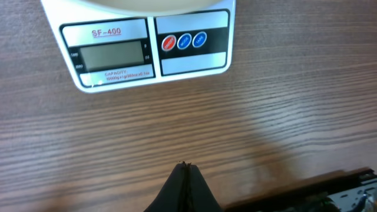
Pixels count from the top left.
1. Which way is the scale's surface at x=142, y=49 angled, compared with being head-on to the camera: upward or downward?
Downward
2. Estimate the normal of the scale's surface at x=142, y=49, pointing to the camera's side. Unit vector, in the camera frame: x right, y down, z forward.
[0.23, 0.52, -0.82]
